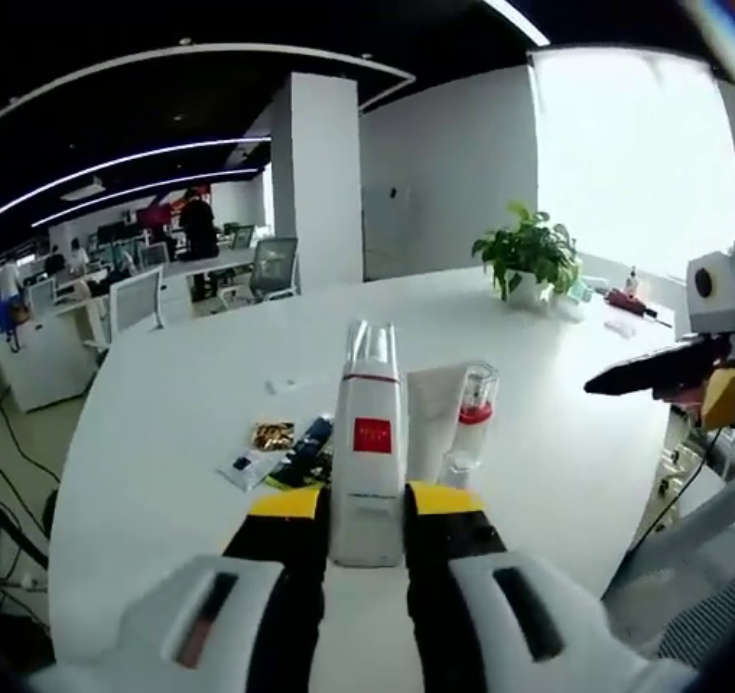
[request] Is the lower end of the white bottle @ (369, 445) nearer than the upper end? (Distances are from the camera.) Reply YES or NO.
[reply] YES
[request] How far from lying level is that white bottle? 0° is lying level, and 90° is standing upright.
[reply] 21 deg
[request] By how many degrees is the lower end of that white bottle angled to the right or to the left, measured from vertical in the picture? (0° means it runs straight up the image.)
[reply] 3 deg left
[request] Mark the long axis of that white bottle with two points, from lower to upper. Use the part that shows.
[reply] (362, 567) and (374, 321)
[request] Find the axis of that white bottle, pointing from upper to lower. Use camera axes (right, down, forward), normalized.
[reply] x=-0.04, y=0.72, z=-0.69
